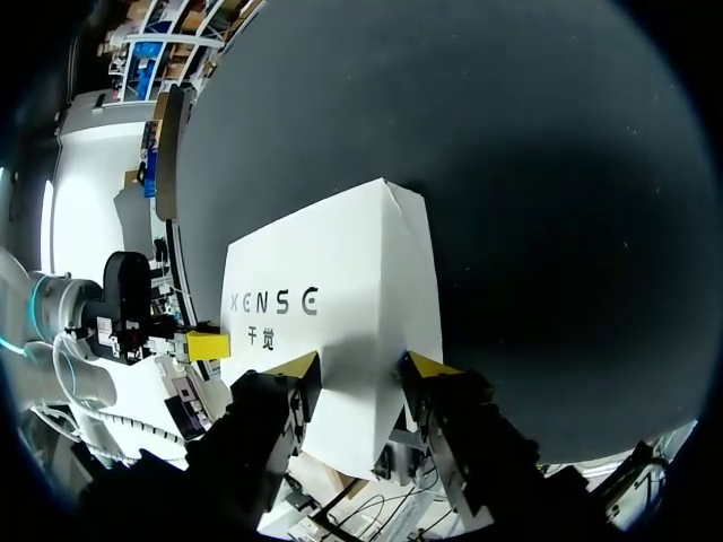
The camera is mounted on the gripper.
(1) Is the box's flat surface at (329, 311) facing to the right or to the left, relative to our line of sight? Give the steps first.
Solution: Normal (right, down, forward): (-0.58, -0.13, -0.80)
Result: To the left.
